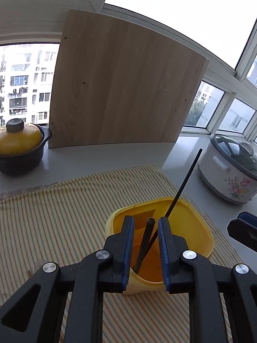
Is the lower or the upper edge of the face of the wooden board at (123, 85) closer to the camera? upper
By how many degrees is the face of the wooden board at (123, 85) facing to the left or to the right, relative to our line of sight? right by 27°
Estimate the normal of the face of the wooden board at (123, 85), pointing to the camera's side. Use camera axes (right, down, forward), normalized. [0.47, 0.61, -0.63]
